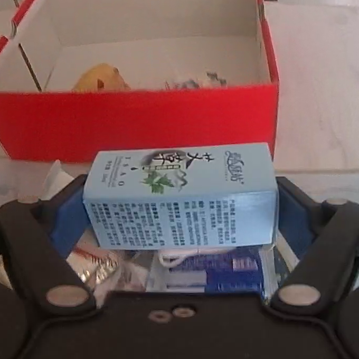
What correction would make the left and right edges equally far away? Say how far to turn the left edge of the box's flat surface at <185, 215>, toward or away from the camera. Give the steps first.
Normal (right, down, forward): [-0.01, 0.58, -0.81]
Result: 0 degrees
